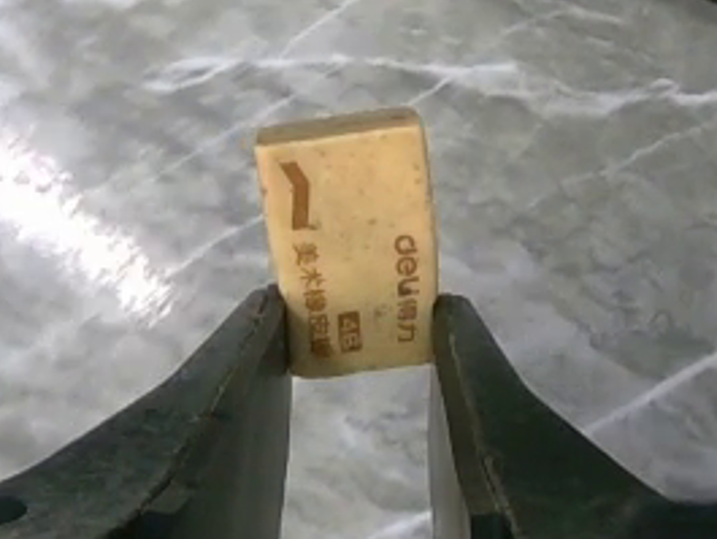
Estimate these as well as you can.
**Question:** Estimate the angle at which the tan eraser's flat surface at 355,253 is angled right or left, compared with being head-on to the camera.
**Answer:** right by 2 degrees

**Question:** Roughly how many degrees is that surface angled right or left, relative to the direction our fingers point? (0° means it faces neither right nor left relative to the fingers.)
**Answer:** right by 6 degrees

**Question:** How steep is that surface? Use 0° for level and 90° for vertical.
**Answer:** 14 degrees

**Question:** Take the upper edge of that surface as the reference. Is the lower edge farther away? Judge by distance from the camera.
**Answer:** yep

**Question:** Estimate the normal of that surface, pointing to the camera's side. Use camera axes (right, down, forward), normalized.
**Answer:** [0.04, 0.30, -0.95]

